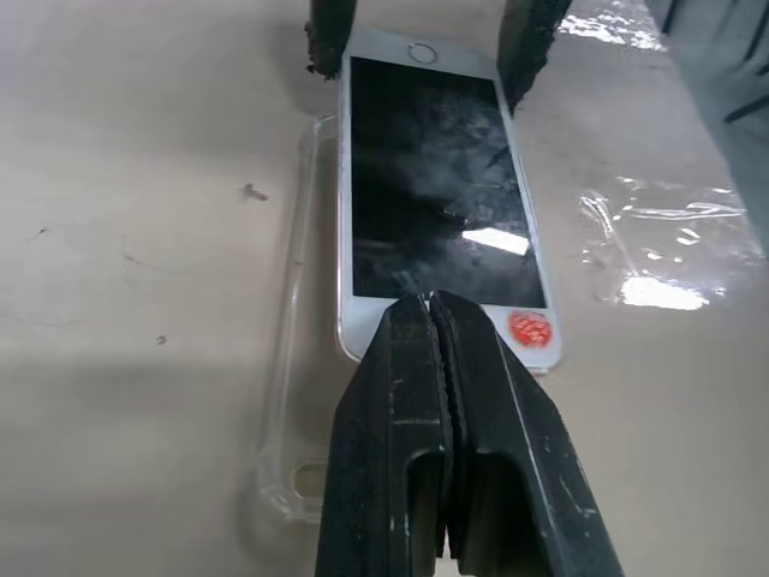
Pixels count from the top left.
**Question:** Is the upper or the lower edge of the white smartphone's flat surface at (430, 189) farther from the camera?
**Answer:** Upper

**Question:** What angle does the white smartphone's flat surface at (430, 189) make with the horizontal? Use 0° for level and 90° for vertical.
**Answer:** 5°

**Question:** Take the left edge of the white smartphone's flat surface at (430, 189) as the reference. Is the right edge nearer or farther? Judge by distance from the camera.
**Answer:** Farther

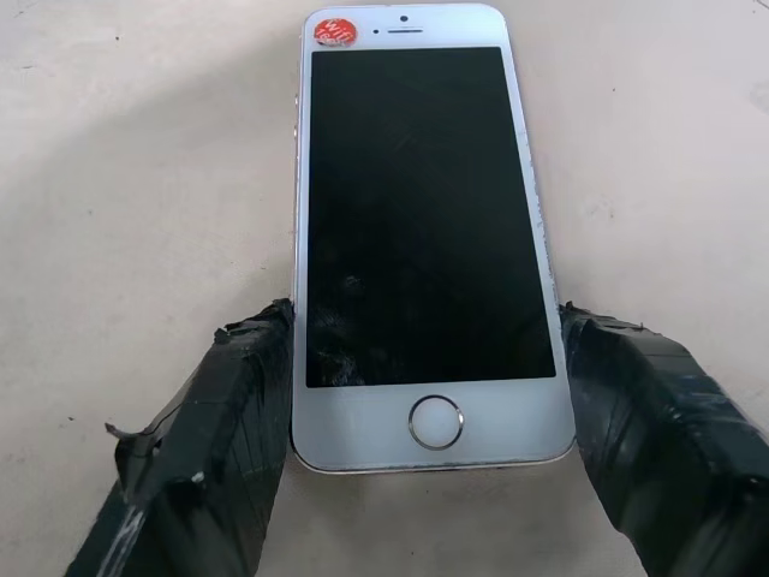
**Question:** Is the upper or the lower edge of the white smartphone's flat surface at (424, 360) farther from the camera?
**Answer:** Upper

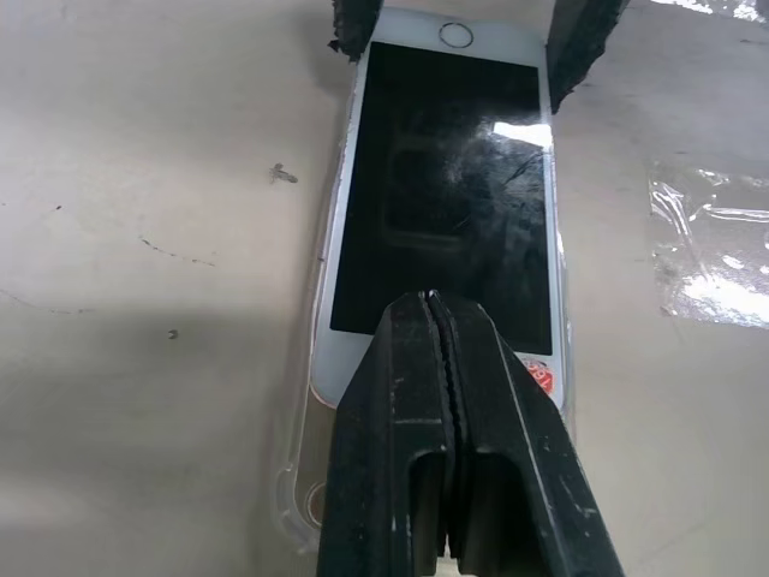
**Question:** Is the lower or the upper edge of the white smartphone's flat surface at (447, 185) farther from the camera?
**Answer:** Upper

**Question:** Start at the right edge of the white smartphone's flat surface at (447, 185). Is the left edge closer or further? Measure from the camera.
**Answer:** Closer

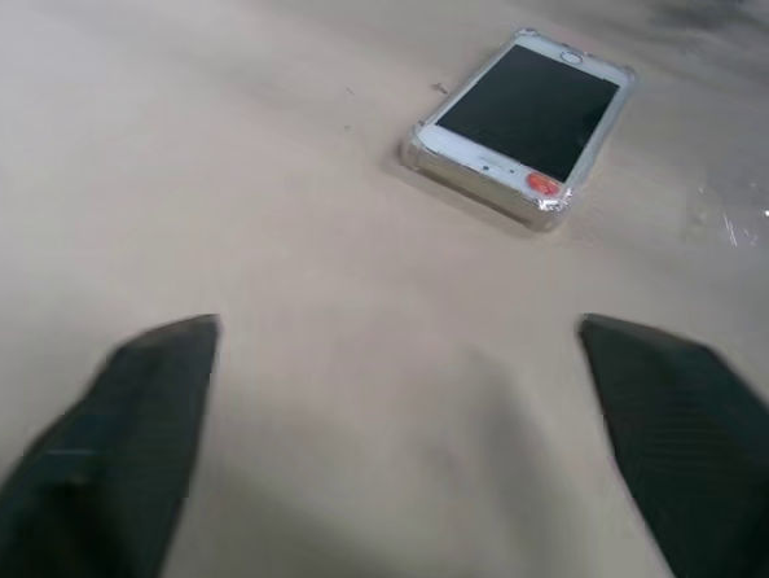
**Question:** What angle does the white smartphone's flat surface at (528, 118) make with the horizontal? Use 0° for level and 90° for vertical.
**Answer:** 1°

